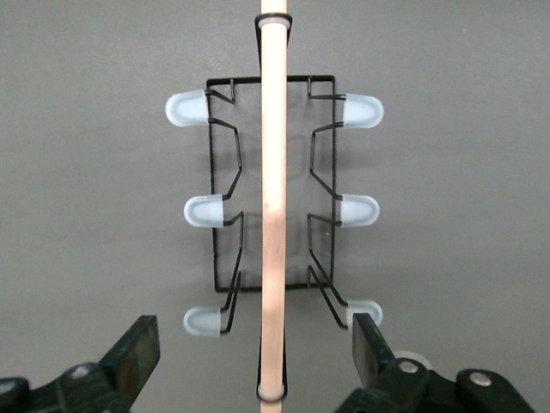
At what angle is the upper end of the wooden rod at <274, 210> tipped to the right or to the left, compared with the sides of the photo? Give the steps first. Ends: upper <275, 21>; lower <272, 398>
Result: 0 degrees
